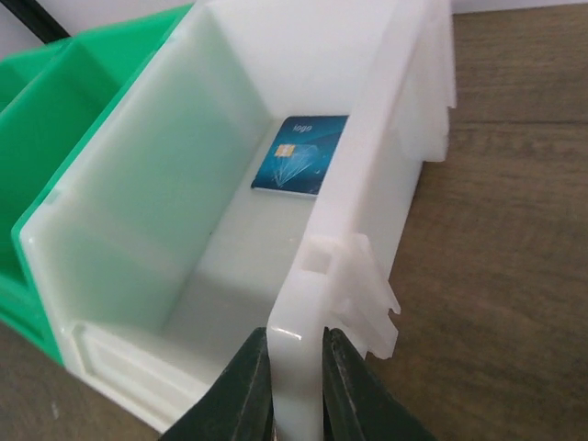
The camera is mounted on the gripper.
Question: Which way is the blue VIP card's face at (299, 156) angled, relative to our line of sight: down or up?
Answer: Up.

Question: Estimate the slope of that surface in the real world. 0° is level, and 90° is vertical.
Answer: 4 degrees.

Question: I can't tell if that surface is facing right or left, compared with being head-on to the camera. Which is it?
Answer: Left.

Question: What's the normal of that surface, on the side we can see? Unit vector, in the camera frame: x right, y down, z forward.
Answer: (-0.39, -0.45, -0.80)

